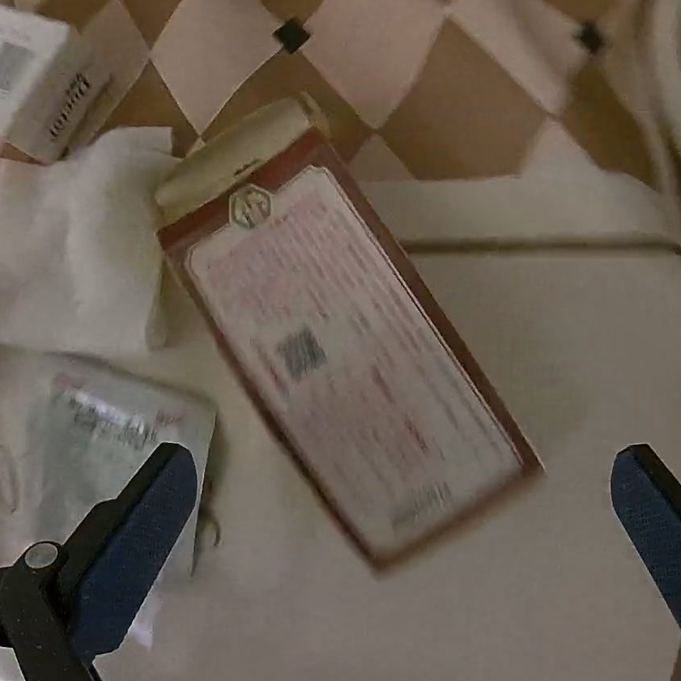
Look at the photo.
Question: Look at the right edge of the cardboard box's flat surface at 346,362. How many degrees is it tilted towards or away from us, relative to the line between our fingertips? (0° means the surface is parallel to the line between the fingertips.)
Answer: Away by 1 deg.

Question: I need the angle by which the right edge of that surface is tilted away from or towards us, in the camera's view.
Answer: Towards by 5 deg.

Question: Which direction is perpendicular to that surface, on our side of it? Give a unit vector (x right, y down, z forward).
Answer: x=-0.10, y=-0.02, z=-0.99

